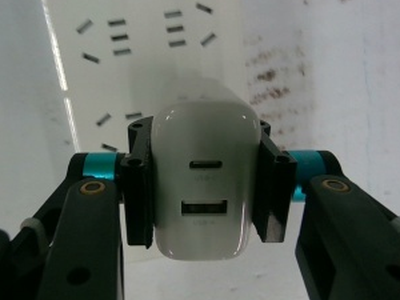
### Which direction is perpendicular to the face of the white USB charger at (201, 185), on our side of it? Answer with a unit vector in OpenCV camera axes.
(0.08, 0.31, -0.95)

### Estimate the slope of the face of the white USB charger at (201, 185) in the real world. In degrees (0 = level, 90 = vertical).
8 degrees.

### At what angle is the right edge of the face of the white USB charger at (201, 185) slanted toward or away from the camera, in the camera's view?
5 degrees away.

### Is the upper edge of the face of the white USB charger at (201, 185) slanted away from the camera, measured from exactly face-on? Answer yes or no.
No.

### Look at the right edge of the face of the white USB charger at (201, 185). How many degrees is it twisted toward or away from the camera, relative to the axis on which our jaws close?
2 degrees toward.

